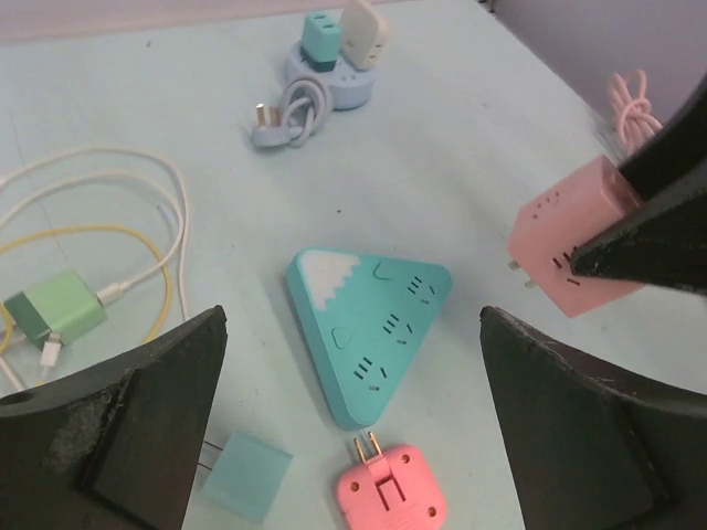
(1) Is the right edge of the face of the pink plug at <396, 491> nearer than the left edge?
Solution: No
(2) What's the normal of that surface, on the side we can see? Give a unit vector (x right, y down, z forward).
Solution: (0.20, -0.53, -0.82)
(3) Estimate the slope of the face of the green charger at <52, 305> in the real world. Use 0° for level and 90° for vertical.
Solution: 2°
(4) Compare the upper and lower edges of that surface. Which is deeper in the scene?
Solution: The upper edge
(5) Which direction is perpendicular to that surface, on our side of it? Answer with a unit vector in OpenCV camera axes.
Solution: (0.23, -0.53, -0.82)
